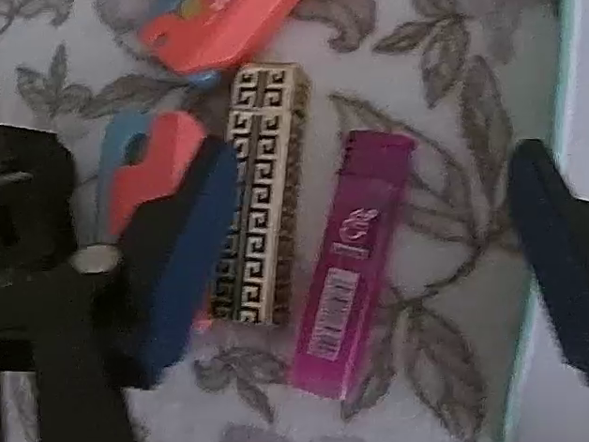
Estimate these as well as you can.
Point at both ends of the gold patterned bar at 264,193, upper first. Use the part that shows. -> 276,62 and 256,323
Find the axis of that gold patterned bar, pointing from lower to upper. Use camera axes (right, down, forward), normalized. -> x=0.07, y=-1.00, z=0.06
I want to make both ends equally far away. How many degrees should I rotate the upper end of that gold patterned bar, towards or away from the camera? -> Turn it 6° towards the camera.
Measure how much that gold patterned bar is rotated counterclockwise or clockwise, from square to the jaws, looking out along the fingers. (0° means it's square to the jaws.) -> 3° clockwise.
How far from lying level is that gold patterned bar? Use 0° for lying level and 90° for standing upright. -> 0°.
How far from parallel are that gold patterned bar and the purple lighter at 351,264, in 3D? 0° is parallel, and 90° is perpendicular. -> 9°.
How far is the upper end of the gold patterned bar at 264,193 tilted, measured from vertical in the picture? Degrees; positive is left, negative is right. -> -4
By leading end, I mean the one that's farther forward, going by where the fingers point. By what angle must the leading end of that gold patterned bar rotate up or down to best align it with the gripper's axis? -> Turn it 49° down.
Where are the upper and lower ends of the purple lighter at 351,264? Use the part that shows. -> 377,130 and 323,396
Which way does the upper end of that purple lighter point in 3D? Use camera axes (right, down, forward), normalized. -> x=0.22, y=-0.98, z=0.05
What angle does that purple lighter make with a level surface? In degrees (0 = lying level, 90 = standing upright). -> 2°.
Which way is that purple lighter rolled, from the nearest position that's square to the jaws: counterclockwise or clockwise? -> Clockwise.
